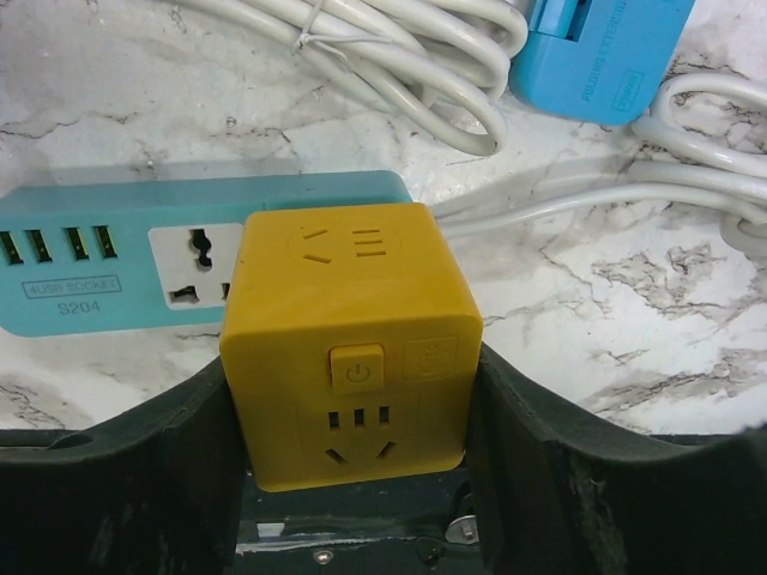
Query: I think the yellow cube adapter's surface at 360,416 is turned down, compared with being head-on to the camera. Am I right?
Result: yes
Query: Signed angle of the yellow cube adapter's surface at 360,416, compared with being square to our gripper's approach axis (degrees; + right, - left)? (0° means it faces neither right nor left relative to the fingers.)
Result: 10
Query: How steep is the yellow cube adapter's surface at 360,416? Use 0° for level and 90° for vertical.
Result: 3°
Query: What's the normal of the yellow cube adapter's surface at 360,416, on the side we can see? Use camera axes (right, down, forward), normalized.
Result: [0.15, 0.52, -0.84]
